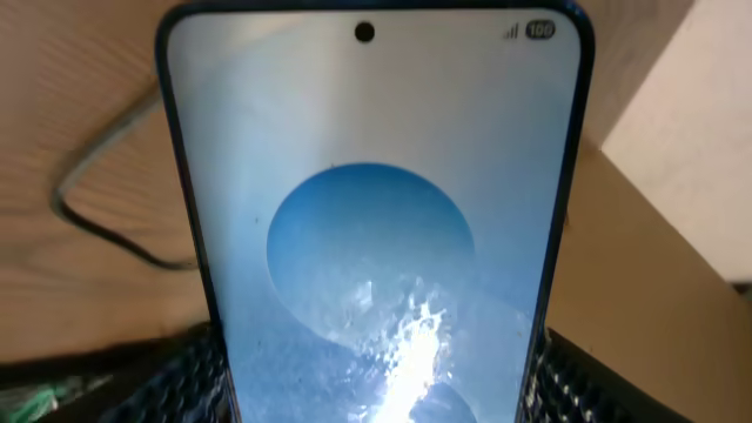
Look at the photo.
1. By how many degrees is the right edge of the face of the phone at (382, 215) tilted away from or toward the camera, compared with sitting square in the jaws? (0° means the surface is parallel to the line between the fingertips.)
1 degree toward the camera.
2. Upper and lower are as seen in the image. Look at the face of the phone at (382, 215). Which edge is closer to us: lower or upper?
The upper edge.
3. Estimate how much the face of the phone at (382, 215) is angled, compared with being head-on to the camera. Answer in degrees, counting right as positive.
0
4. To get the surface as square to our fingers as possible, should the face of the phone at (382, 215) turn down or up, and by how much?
Turn it 6 degrees down.
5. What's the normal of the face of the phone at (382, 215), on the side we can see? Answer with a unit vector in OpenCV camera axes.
[-0.02, 0.34, -0.94]
